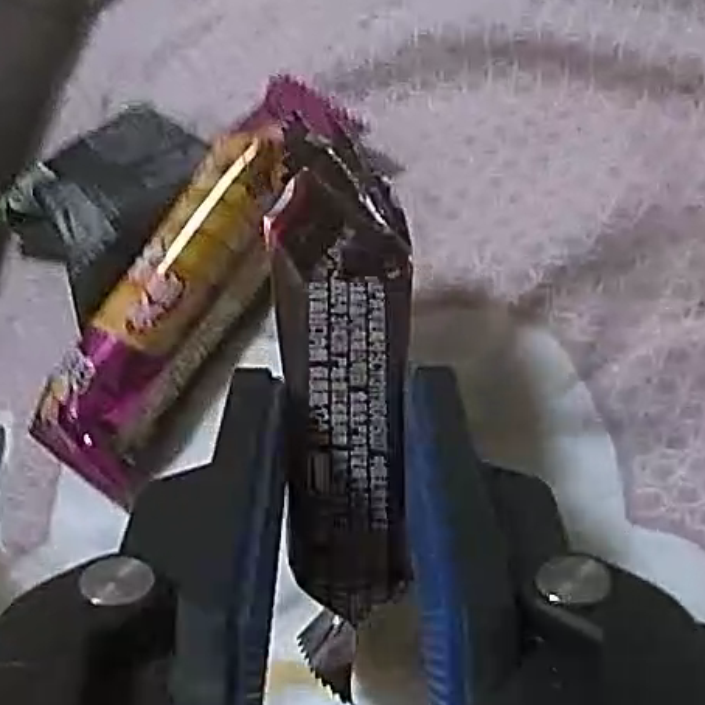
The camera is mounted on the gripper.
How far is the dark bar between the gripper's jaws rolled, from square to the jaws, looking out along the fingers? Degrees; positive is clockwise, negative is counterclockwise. -4
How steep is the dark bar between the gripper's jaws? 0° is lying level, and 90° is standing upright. 23 deg
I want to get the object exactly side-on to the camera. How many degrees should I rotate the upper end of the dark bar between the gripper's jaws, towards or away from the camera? turn it towards the camera by 6 deg
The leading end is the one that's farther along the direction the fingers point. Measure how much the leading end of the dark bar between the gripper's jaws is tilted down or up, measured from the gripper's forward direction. up by 57 deg
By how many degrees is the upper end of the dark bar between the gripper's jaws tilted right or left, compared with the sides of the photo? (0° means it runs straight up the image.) left by 4 deg
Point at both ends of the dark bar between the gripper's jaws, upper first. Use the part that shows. (327, 84) and (360, 627)
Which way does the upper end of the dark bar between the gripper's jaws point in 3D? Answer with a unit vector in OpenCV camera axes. [-0.06, -0.99, 0.10]
